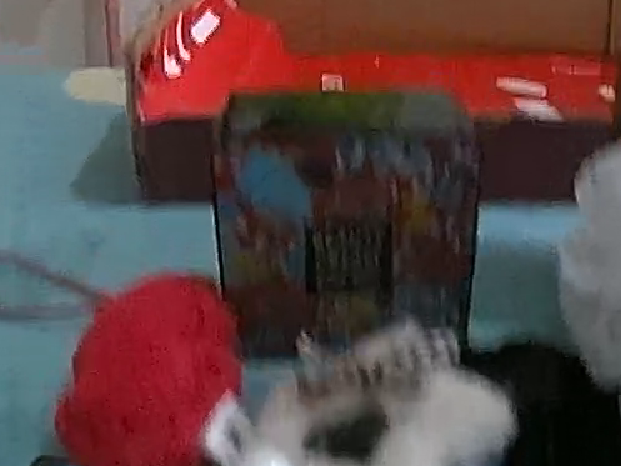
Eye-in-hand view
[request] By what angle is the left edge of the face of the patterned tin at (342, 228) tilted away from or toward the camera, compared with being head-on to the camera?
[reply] toward by 5°
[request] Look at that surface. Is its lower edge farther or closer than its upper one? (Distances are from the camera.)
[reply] farther
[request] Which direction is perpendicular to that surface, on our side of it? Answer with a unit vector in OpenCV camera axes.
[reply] [0.04, 0.44, -0.90]
